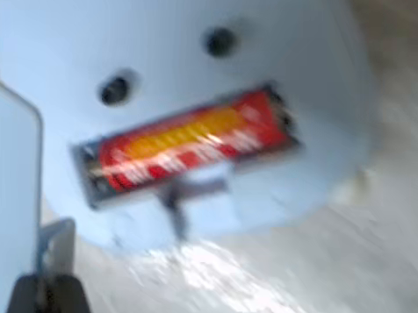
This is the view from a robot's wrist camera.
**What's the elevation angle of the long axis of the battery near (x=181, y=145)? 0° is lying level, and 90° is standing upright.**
0°

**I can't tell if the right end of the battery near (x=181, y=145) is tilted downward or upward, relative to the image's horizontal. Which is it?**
upward

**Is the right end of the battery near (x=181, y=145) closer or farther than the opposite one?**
closer

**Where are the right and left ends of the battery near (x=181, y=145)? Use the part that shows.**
(x=286, y=109) and (x=81, y=180)

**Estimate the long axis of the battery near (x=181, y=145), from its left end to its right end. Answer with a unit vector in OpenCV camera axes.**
x=0.89, y=-0.30, z=-0.33

